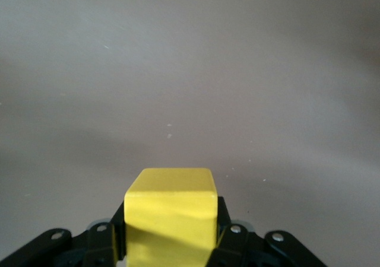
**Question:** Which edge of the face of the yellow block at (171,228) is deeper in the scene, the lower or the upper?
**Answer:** lower

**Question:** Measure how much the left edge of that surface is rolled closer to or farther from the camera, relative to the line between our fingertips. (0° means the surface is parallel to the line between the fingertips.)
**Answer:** closer by 1°

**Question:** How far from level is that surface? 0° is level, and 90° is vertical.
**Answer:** 7°

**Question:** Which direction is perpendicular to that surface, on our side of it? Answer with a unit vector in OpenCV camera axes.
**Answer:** (0.02, 0.12, -0.99)

